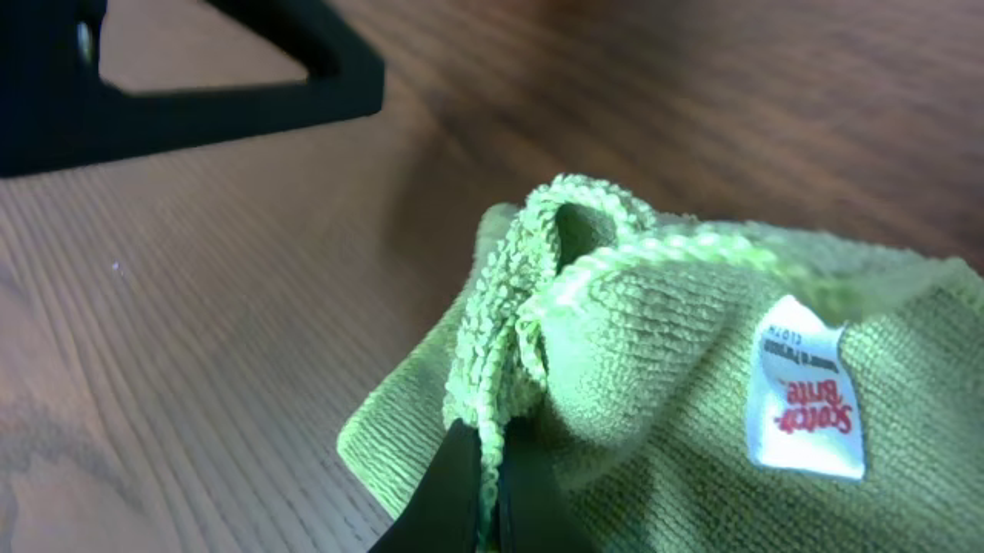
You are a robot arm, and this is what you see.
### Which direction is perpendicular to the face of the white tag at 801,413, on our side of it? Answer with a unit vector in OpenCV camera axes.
(-0.22, -0.17, -0.96)

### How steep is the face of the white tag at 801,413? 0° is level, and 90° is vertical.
12°

